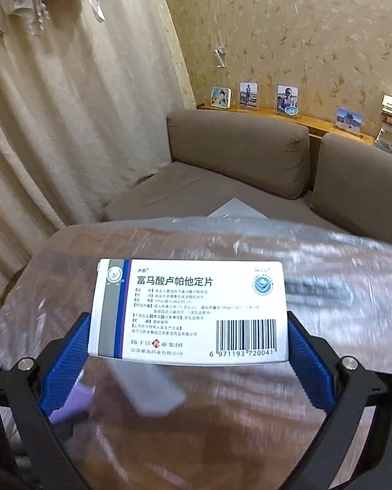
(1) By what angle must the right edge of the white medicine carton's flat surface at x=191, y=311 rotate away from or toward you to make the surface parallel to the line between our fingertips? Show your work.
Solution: Normal (right, down, forward): (-0.03, -0.48, -0.87)
Line between the fingertips: (1.00, 0.00, 0.04)
Result: Turn it away from me by 4°.
